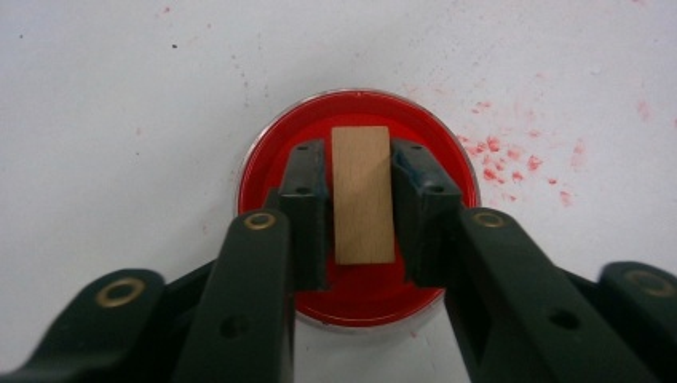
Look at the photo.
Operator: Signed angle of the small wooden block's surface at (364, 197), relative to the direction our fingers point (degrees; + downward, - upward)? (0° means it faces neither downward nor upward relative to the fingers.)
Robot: -21
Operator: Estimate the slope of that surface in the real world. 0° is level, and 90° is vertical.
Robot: 6 deg
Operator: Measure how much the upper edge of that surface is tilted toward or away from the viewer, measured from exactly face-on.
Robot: 3 deg away
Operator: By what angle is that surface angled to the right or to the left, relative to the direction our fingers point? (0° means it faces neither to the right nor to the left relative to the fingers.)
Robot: 1 deg right
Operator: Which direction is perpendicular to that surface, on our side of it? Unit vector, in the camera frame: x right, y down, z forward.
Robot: x=0.01, y=-0.06, z=-1.00
